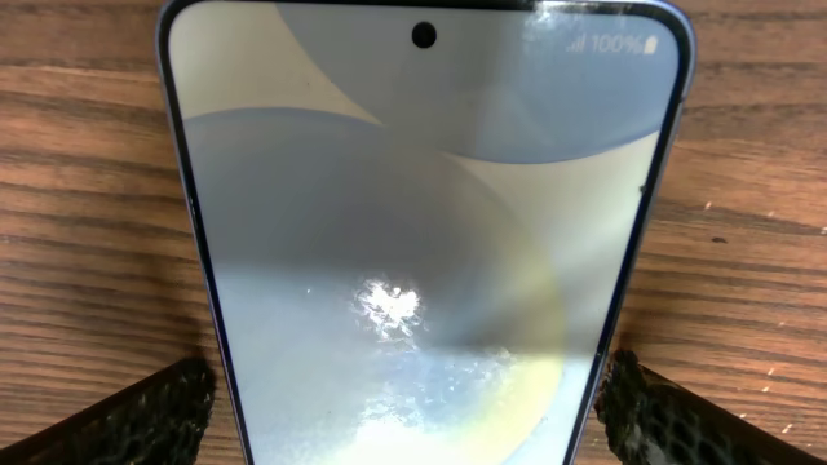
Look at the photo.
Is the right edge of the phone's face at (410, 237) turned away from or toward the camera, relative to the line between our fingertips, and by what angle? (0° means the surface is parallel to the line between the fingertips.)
0°
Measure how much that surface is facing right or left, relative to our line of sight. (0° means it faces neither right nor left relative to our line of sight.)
left by 1°
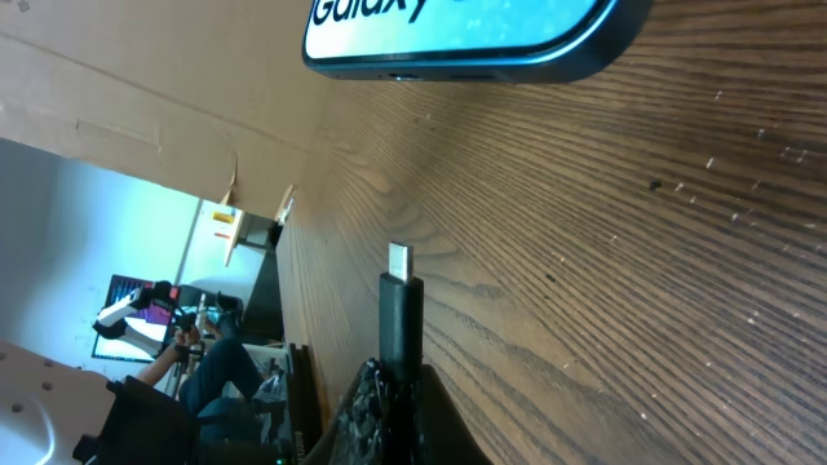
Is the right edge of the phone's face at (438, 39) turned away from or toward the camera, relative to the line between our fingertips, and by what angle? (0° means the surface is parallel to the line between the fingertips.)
toward the camera by 47°
